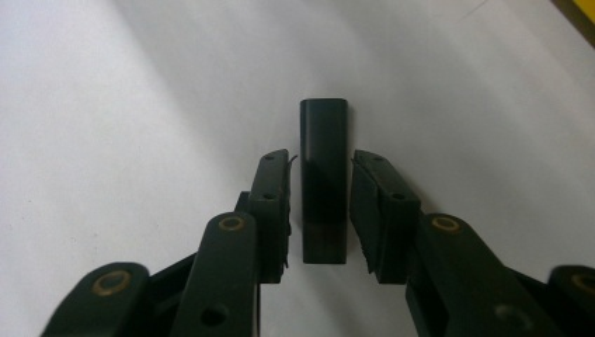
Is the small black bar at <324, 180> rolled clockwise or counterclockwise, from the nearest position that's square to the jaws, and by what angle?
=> 0°
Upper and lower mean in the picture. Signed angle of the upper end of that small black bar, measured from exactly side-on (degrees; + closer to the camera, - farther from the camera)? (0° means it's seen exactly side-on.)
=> -1
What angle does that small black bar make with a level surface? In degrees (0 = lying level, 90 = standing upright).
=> 3°
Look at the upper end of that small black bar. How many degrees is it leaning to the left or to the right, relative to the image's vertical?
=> 0°
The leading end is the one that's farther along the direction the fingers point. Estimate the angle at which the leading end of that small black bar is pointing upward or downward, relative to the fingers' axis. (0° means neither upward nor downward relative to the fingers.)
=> 69° upward
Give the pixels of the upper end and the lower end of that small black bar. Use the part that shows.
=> <324, 98> and <324, 263>
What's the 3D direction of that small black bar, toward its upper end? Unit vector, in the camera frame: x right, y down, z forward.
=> x=0.00, y=-1.00, z=0.06
